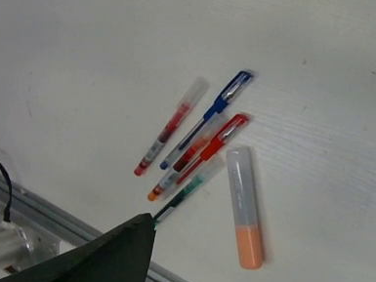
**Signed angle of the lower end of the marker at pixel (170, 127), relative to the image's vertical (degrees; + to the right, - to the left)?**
-36

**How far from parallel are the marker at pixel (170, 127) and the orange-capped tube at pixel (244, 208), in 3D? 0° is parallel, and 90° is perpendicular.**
55°

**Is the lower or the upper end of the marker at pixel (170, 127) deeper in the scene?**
The lower end

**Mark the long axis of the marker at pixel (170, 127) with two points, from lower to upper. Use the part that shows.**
(136, 175) and (204, 80)

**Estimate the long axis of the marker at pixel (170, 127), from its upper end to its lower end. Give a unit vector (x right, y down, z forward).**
[-0.51, 0.69, 0.51]

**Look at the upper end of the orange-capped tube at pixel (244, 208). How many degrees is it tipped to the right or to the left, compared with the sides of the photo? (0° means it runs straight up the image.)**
To the left by 7°

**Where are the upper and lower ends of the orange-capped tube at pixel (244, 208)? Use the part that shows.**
(237, 148) and (252, 269)

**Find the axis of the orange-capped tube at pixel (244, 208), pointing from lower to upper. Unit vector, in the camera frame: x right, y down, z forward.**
[-0.11, -0.99, 0.10]

